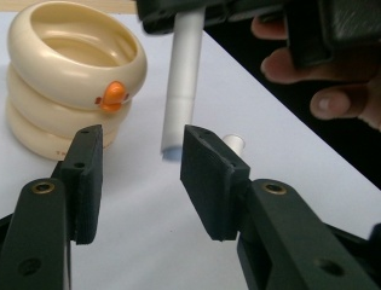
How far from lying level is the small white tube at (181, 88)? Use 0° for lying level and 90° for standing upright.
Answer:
44°
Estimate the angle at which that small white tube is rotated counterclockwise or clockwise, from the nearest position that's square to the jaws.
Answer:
8° clockwise
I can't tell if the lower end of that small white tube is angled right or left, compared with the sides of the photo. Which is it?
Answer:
Left
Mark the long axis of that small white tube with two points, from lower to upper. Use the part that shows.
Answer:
(170, 160) and (193, 7)
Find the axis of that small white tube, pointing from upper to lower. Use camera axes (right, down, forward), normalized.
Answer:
(-0.15, 0.99, 0.06)
